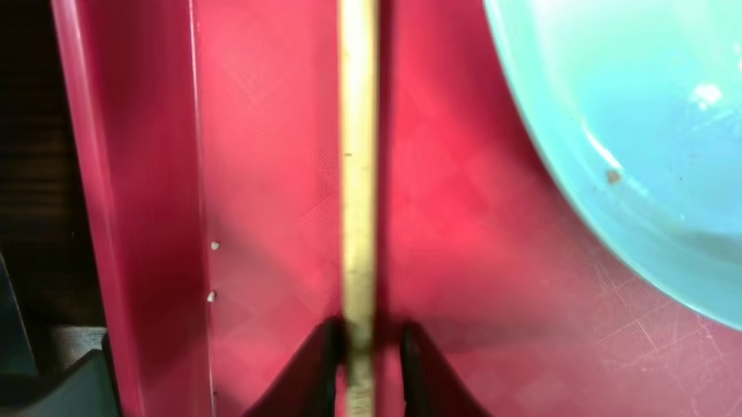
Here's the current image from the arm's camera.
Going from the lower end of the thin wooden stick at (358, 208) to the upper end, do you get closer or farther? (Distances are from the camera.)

Closer

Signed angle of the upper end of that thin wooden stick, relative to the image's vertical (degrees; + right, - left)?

0

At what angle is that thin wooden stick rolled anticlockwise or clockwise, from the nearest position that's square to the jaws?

0°

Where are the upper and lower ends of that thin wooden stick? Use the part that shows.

(357, 0) and (359, 416)

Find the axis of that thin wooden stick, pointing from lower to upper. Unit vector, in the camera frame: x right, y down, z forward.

[0.01, -0.95, -0.30]

